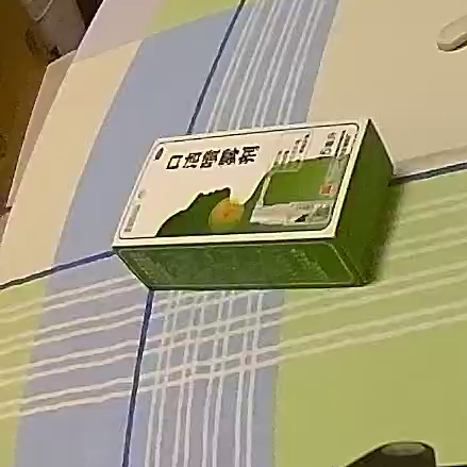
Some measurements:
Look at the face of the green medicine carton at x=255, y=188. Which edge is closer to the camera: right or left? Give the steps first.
Normal (right, down, forward): (-0.49, -0.57, -0.66)
Result: The right edge
